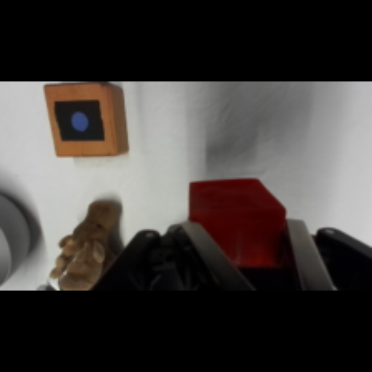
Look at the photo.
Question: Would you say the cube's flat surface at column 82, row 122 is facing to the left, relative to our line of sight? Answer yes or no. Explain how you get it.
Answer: Normal (right, down, forward): x=-0.12, y=0.25, z=-0.96
Result: yes

